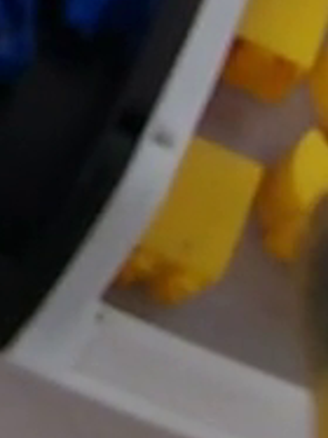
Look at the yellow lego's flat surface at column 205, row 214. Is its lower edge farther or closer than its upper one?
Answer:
Closer.
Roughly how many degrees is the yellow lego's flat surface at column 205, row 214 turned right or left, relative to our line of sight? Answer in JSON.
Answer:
{"direction": "right", "degrees": 23}
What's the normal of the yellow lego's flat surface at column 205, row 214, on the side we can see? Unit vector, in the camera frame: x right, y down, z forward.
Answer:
x=0.35, y=-0.21, z=-0.91
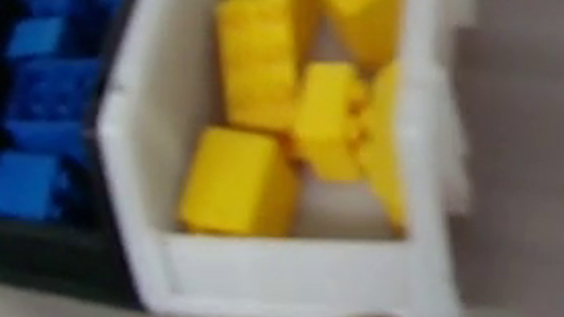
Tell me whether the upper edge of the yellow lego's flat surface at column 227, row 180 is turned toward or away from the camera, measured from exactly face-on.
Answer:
Away.
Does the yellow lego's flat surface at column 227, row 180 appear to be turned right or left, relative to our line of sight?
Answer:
Left.
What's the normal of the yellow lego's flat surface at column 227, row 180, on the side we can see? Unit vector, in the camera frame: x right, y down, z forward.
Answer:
x=-0.30, y=-0.51, z=-0.81
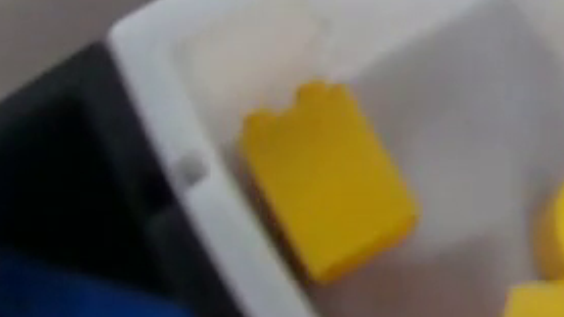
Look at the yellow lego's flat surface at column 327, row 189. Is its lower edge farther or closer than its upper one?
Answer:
Closer.
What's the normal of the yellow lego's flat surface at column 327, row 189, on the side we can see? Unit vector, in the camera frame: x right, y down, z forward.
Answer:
x=-0.15, y=-0.24, z=-0.96
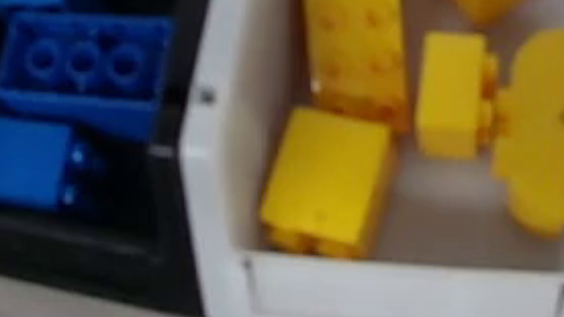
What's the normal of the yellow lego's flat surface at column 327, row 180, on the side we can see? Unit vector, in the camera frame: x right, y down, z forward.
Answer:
x=-0.19, y=-0.29, z=-0.94
